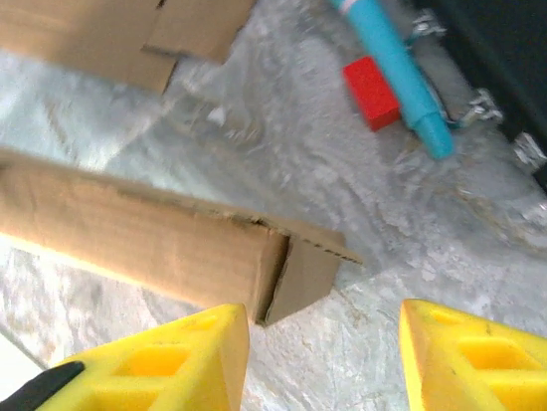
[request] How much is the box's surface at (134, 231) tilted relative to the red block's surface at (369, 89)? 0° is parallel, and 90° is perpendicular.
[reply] 12 degrees.
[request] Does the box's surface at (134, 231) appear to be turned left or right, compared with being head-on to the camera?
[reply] Left.
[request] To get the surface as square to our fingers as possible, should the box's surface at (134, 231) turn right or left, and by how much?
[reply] Turn it 14 degrees right.
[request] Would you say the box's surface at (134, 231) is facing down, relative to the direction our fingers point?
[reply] Nope.
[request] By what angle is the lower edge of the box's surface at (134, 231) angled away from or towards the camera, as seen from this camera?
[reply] 5 degrees away.
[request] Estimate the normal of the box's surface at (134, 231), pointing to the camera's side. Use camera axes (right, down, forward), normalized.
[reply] (-0.34, 0.02, -0.94)
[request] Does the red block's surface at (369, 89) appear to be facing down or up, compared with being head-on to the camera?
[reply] Up.
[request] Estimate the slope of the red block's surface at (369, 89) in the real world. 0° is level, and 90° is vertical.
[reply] 1 degree.
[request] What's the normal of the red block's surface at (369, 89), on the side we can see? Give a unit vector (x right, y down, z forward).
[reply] (-0.32, -0.19, -0.93)
